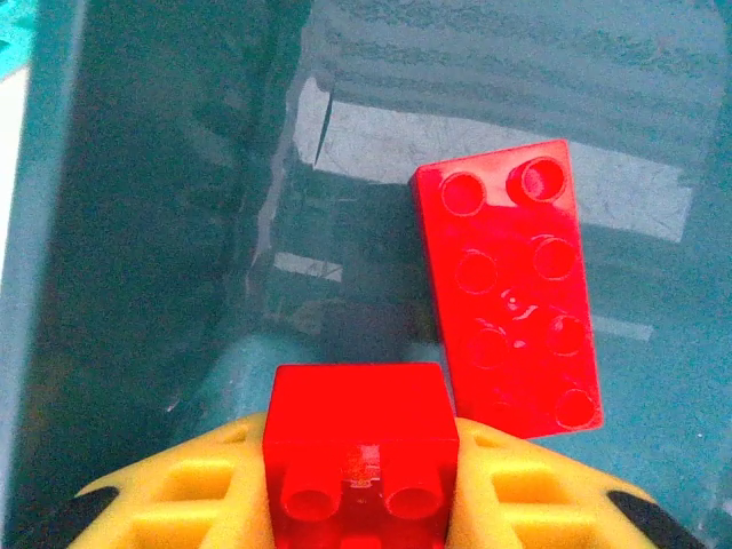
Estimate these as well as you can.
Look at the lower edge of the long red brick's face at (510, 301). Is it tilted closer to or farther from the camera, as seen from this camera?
farther
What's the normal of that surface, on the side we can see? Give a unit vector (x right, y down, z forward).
(-0.05, 0.12, -0.99)
